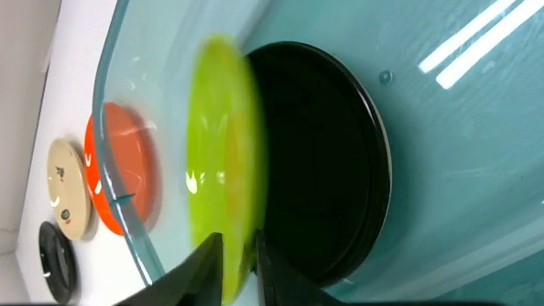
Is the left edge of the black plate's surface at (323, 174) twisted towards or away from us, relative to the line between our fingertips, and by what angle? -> 39° away
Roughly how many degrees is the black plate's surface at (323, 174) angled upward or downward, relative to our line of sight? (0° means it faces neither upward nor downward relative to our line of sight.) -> 3° down
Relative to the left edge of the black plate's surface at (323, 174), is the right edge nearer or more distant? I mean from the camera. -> nearer
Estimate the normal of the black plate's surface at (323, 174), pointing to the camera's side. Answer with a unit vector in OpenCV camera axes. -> [-0.60, 0.01, -0.80]
